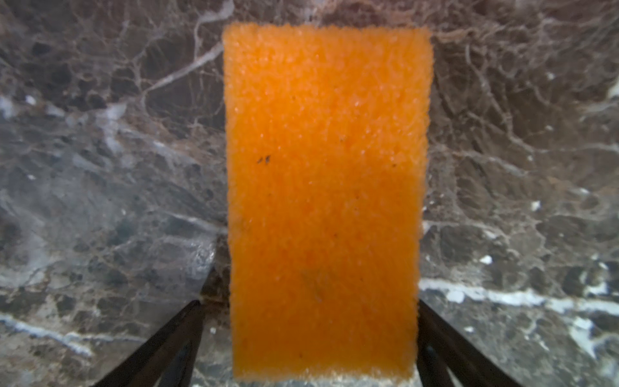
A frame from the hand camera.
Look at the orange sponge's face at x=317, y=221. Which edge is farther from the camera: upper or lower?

lower

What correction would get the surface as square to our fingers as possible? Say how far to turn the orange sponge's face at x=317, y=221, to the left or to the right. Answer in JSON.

{"turn": "left", "degrees": 2}

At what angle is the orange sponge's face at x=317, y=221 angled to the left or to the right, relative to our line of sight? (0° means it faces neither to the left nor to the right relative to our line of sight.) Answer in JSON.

{"direction": "right", "degrees": 6}

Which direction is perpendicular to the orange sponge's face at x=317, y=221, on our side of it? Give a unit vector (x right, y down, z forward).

[0.07, 0.11, -0.99]

